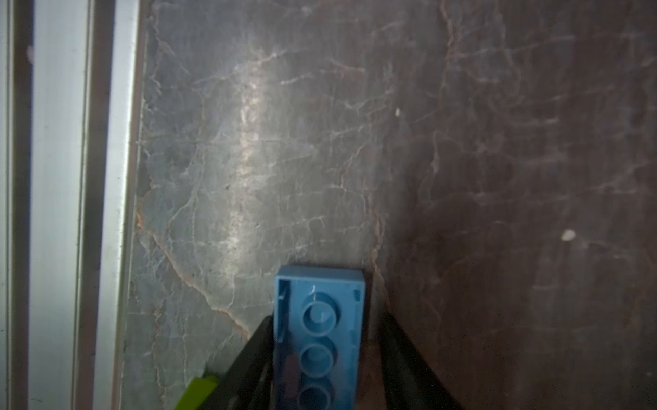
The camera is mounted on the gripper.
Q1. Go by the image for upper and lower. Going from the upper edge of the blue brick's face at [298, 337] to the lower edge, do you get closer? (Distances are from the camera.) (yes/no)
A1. No.

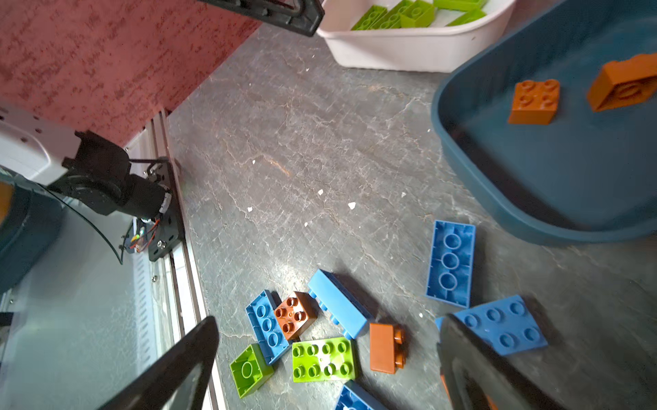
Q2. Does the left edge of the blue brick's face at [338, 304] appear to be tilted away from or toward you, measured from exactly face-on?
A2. Away.

